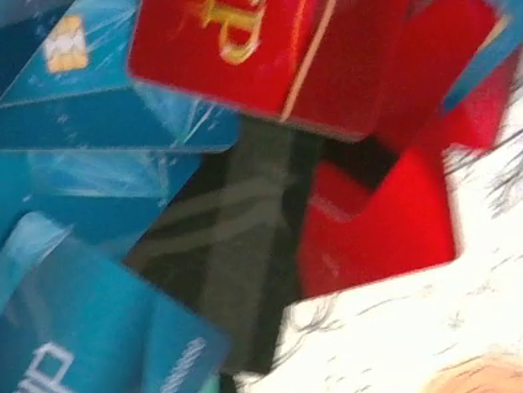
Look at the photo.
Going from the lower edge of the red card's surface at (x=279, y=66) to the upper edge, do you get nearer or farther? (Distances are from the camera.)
farther

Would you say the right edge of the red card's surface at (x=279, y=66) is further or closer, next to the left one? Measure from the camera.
further

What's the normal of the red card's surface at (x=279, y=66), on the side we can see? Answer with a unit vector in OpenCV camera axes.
[0.47, -0.13, -0.87]

